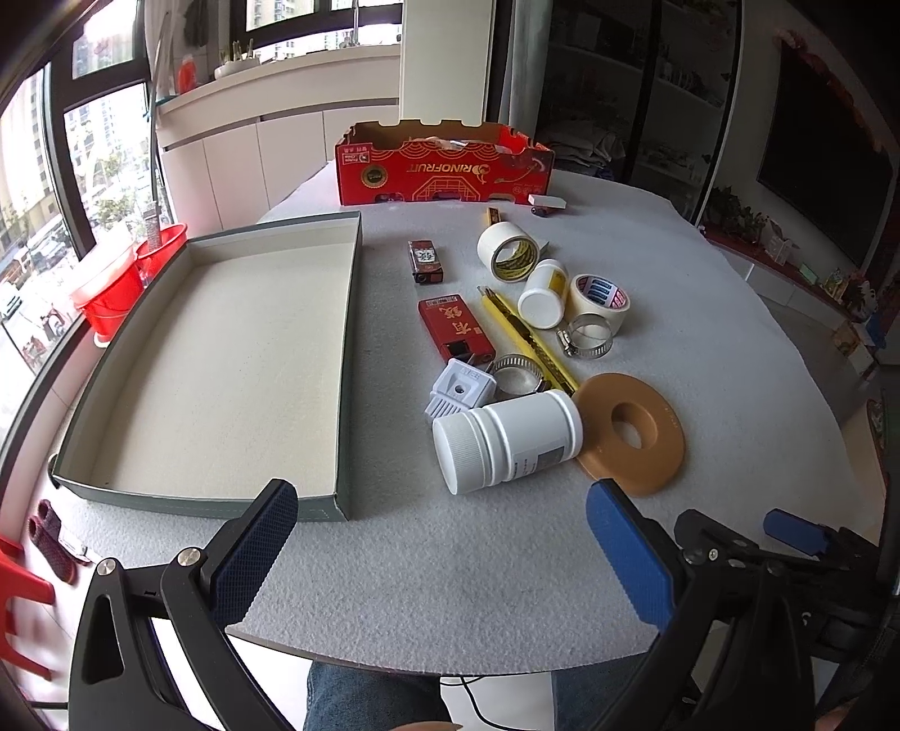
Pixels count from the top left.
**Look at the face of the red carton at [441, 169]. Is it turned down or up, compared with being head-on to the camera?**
Down.

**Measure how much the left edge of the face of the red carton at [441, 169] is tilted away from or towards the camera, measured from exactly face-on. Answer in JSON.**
{"direction": "towards", "degrees": 8}

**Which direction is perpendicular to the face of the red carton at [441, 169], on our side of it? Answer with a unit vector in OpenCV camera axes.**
(0.14, 0.76, -0.64)

